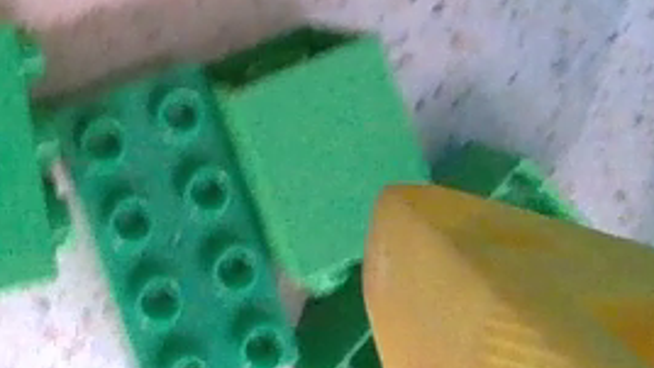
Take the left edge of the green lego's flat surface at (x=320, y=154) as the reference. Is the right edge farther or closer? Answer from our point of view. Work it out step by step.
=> Normal (right, down, forward): x=0.41, y=0.19, z=-0.89
Result: Farther
